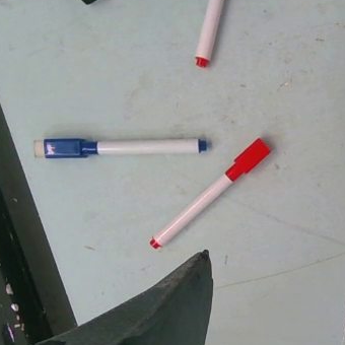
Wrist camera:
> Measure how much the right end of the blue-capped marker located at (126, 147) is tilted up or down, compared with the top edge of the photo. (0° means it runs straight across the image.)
Up by 1 deg.
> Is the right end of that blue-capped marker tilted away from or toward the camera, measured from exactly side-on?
Toward.
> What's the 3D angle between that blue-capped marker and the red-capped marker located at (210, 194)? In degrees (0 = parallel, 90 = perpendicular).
41 deg.
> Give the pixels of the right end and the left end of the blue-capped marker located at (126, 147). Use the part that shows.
(208, 146) and (34, 148)
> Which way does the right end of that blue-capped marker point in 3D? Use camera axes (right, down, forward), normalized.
x=0.99, y=-0.03, z=-0.13
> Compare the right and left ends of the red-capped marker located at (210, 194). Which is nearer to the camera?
Right.
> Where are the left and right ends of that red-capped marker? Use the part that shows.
(152, 247) and (265, 144)
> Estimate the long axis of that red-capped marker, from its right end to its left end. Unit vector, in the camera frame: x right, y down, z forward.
x=-0.71, y=0.68, z=0.20
